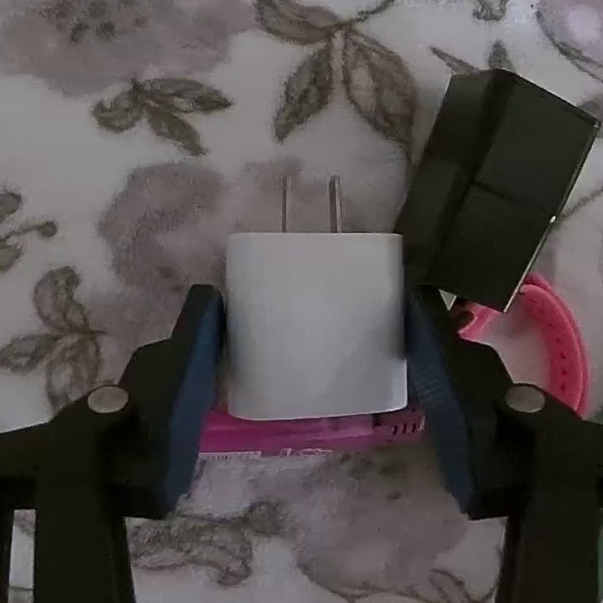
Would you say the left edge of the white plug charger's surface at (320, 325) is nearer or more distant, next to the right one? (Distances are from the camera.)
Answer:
Nearer.
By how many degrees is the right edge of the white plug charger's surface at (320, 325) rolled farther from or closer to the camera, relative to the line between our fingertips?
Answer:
10 degrees farther.
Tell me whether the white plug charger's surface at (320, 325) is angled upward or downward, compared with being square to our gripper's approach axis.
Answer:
Up.
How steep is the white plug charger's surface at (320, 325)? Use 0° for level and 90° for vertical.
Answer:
3 degrees.
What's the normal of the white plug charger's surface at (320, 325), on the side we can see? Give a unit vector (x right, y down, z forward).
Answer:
[0.17, -0.02, -0.98]
